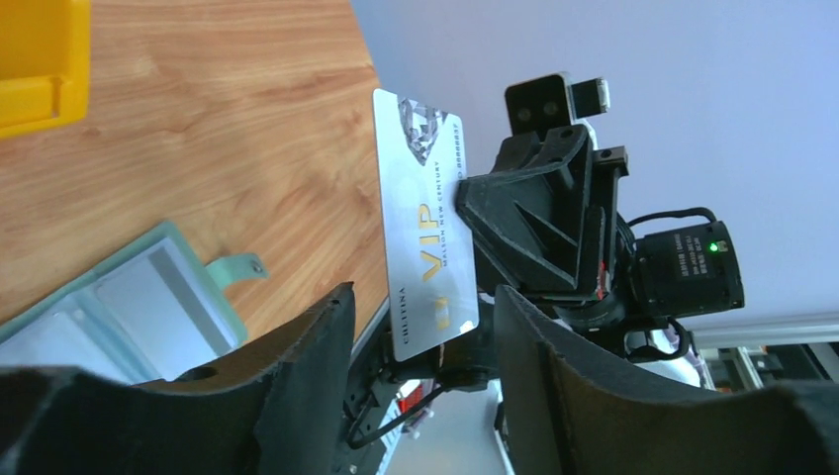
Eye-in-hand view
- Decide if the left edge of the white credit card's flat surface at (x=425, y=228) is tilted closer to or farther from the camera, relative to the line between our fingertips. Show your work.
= Normal (right, down, forward): [0.79, -0.07, -0.61]
Line between the fingertips: [1.00, 0.01, -0.01]
Result: closer to the camera
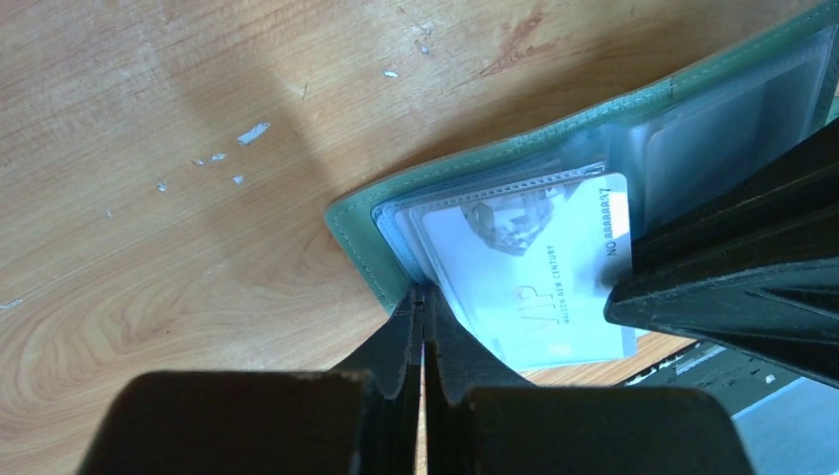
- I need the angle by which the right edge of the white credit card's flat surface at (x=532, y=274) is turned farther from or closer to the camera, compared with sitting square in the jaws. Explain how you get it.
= Normal (right, down, forward): [-0.16, 0.64, -0.75]
Line between the fingertips: [1.00, 0.01, -0.01]
Result: 8° closer to the camera
